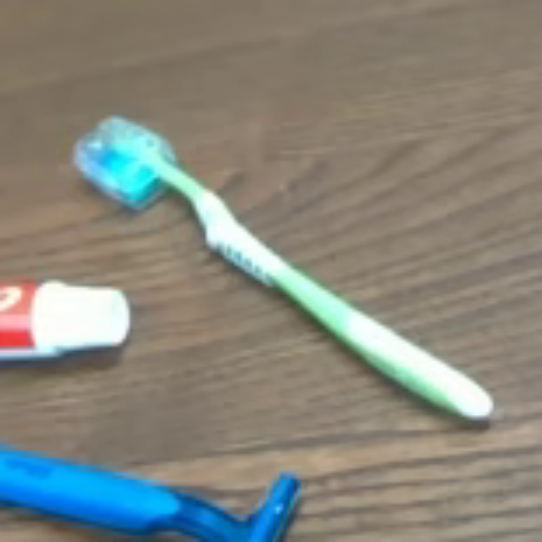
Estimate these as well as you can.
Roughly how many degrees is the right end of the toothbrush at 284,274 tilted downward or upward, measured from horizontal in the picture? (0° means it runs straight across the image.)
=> Downward by 37 degrees
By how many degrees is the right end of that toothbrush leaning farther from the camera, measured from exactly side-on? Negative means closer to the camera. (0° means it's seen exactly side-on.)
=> -44
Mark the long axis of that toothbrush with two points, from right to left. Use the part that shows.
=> 484,425 and 91,128
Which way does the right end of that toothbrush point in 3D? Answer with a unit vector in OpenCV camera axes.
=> x=0.59, y=0.45, z=-0.67
